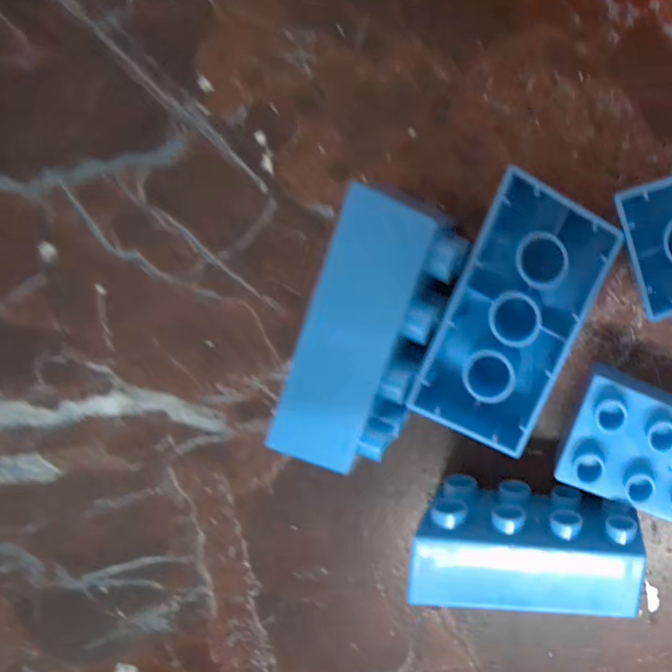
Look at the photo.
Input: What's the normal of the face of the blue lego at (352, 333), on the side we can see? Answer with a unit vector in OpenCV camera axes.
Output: [-0.35, 0.19, -0.92]
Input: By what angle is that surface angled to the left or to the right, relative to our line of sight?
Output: 20° left.
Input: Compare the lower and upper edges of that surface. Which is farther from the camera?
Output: Lower.
